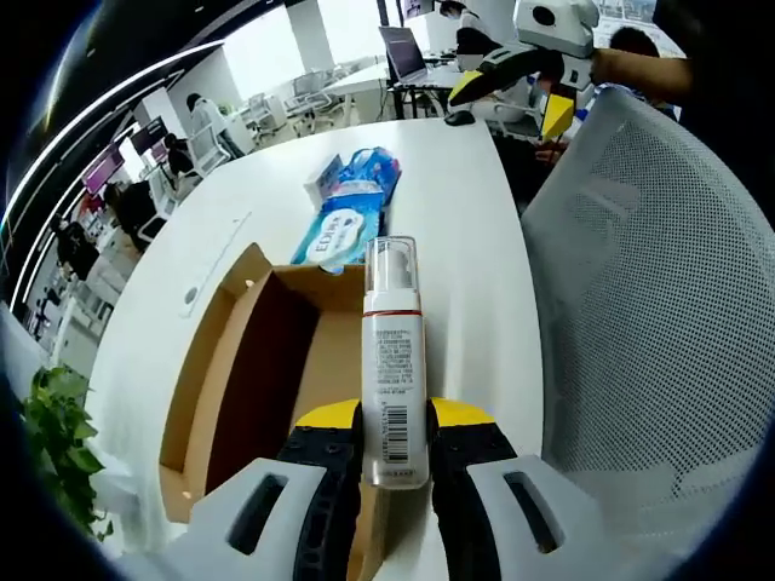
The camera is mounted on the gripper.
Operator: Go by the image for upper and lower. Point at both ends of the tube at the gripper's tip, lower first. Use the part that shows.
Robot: (394, 489) and (390, 236)
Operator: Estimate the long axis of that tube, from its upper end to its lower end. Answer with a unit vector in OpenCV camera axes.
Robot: [0.01, 0.91, -0.41]
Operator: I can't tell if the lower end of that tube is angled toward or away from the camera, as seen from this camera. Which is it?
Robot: Toward
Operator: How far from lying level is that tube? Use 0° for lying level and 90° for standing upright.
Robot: 11°
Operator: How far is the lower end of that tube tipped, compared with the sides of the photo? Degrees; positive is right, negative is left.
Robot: 1
